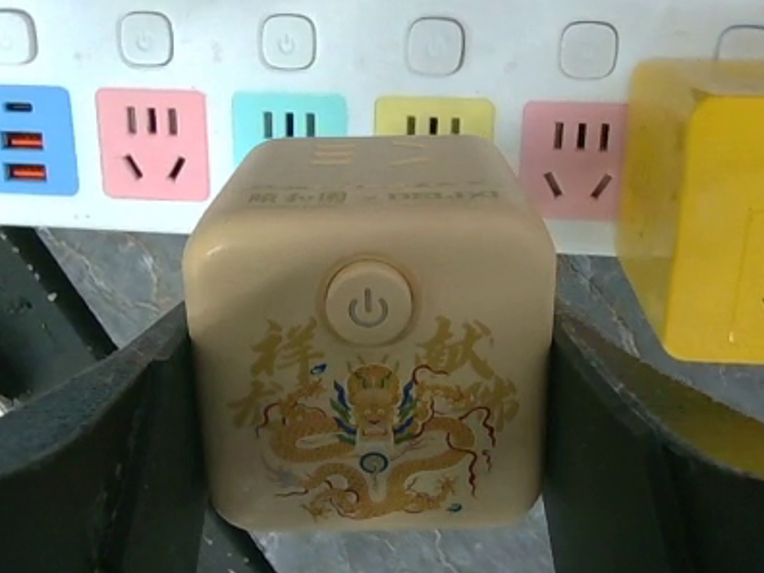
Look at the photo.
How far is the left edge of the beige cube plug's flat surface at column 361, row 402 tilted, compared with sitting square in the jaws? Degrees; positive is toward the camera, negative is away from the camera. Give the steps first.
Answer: Normal (right, down, forward): [-0.01, 0.37, -0.93]
Line between the fingertips: [1.00, -0.01, 0.00]
Result: 0
